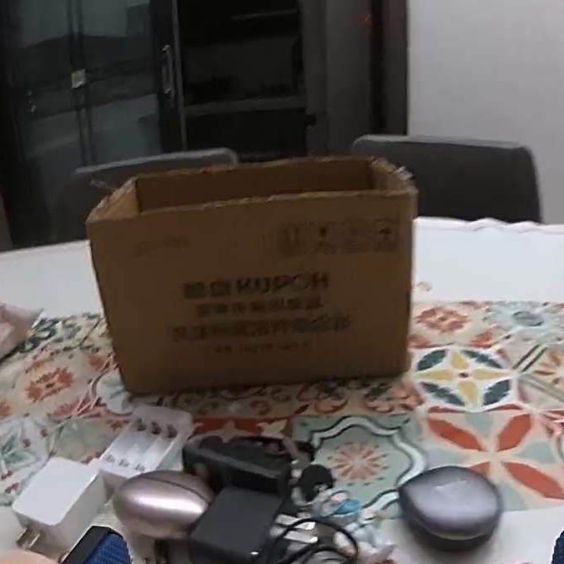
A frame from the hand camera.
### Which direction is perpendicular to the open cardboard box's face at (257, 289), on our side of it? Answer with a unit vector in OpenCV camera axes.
[-0.01, 0.42, -0.91]

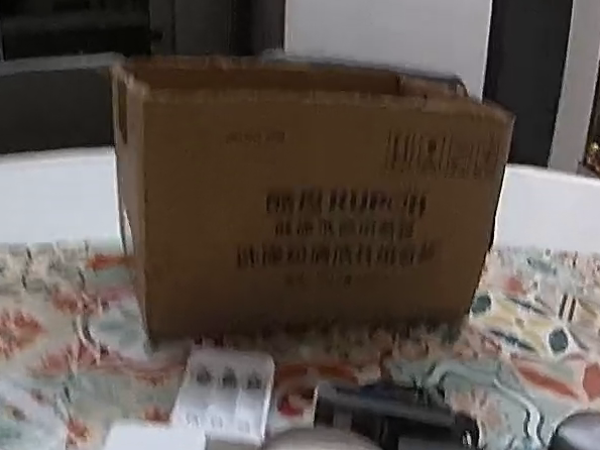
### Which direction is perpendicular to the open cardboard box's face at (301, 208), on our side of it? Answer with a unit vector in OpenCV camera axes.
[0.32, 0.41, -0.86]

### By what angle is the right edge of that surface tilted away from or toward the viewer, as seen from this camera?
Away by 20 deg

